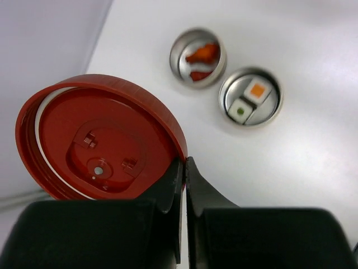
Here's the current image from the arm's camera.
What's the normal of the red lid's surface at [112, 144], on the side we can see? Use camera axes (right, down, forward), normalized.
x=-0.14, y=0.50, z=-0.86
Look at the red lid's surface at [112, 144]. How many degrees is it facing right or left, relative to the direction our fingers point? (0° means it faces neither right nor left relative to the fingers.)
7 deg left
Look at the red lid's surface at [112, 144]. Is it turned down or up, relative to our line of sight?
down
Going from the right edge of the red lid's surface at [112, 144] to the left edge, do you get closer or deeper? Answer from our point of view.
deeper
